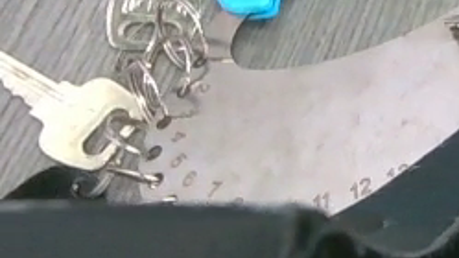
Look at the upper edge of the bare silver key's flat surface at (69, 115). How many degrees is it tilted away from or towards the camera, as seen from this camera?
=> 14 degrees away from the camera.
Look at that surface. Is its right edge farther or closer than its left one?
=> Closer.
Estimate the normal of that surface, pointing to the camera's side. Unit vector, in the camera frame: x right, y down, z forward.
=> x=-0.19, y=-0.19, z=-0.96
